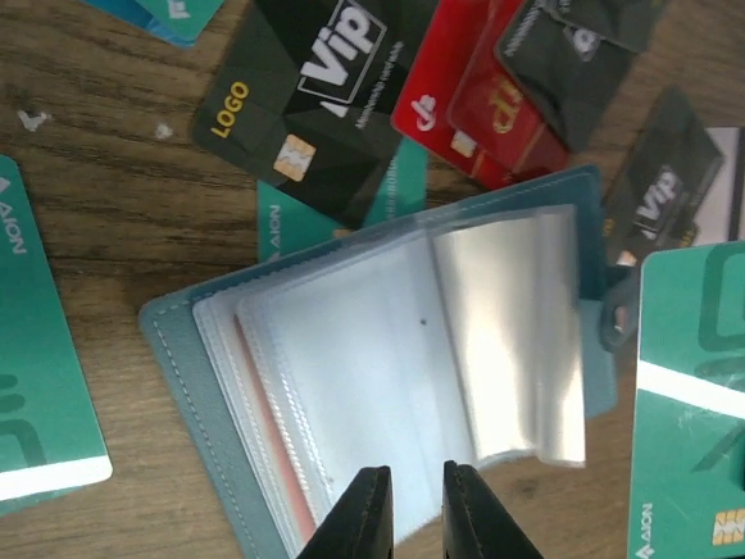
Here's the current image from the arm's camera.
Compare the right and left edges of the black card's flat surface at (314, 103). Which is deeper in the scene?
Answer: The right edge
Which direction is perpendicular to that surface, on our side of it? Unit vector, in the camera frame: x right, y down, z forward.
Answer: [0.40, 0.15, -0.91]
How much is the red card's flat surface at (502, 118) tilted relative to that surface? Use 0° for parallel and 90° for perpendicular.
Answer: 1°
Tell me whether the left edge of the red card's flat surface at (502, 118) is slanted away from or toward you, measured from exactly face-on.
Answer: Toward me
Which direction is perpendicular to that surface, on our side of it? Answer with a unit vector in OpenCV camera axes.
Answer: [0.41, 0.17, -0.89]
